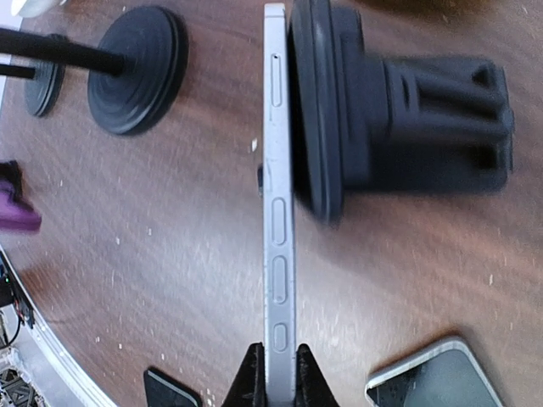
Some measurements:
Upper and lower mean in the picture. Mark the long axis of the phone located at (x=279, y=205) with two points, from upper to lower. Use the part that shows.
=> (x=274, y=3) and (x=282, y=406)
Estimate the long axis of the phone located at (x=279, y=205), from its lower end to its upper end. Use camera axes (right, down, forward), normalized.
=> x=-0.01, y=-0.98, z=0.19
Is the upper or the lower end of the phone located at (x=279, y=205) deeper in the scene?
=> upper
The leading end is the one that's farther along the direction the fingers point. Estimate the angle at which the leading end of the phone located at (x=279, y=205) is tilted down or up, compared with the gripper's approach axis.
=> up by 55°
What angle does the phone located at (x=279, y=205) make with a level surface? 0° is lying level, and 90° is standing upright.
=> 17°
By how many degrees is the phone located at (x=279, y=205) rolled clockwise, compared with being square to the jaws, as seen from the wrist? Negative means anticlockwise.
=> 0
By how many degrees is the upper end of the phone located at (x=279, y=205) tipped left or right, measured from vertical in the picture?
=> left by 1°
